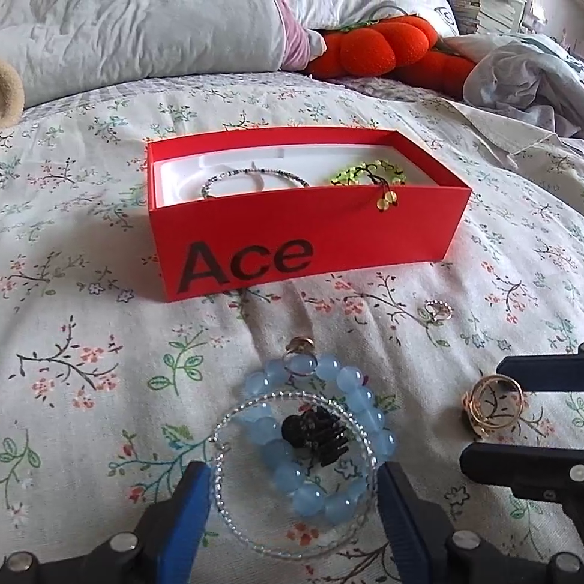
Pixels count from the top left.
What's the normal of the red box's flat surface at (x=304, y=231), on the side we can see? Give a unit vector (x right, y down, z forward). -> [0.31, 0.68, -0.66]
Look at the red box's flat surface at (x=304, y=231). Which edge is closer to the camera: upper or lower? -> the upper edge
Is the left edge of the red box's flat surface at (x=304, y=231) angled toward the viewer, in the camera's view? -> yes
